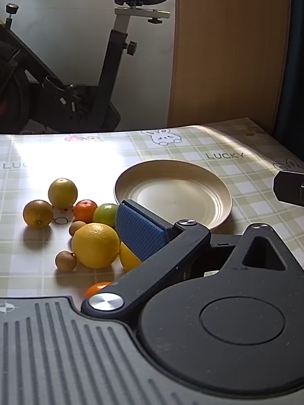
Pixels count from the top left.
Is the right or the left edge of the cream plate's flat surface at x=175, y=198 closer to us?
the left edge

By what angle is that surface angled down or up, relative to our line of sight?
53 deg up

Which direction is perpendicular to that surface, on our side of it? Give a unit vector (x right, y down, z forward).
(0.15, -0.78, -0.61)

